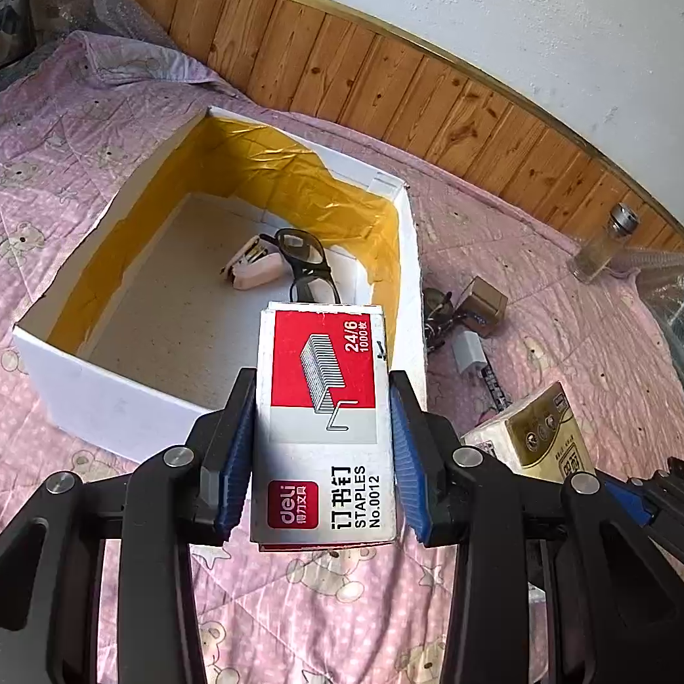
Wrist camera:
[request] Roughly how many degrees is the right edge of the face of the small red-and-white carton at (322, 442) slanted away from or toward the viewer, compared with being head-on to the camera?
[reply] away by 4 degrees
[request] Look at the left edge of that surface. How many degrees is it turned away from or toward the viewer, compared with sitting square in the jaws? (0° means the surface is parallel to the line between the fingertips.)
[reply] toward by 3 degrees
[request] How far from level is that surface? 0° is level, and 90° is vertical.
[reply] 22 degrees
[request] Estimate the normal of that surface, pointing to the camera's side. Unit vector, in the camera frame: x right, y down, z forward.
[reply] (0.12, -0.36, -0.92)
